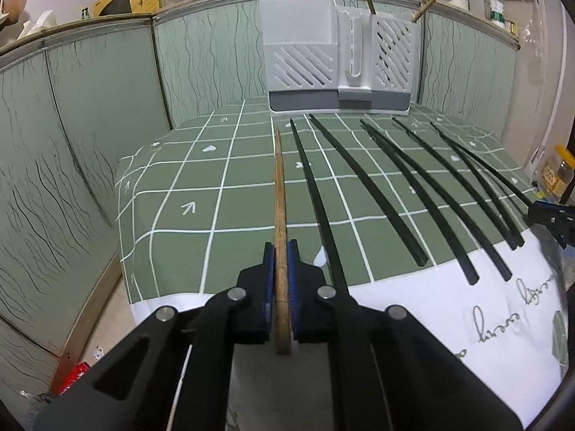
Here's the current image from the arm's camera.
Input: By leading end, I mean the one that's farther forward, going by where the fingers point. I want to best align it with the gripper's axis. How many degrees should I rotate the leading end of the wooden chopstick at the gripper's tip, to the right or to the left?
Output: 0 deg
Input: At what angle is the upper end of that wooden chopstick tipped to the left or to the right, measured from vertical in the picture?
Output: 1 deg left
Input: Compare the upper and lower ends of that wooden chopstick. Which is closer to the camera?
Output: lower
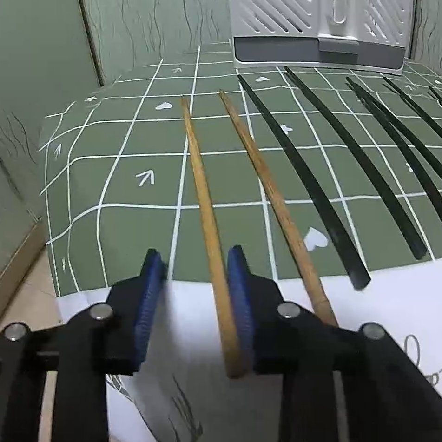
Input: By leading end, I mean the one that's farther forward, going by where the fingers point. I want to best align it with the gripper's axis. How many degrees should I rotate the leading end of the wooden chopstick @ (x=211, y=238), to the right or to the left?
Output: turn it 6 deg right
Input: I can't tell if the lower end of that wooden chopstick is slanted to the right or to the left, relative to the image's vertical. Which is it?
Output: right
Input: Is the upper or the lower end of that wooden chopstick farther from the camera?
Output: upper
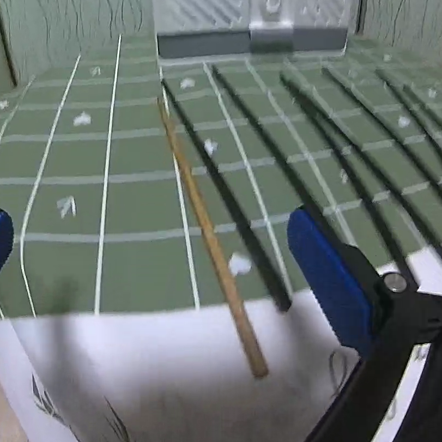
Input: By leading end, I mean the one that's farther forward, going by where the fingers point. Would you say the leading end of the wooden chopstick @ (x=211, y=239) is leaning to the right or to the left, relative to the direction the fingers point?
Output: left
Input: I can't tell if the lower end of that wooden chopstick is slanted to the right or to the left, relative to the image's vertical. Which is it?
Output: right
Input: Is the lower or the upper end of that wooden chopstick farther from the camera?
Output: upper
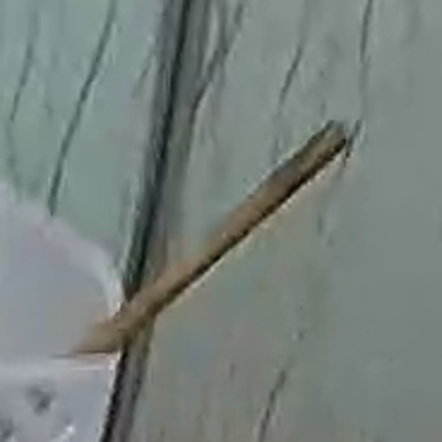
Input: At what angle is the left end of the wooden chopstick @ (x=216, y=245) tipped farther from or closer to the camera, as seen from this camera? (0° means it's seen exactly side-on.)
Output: 7 deg farther
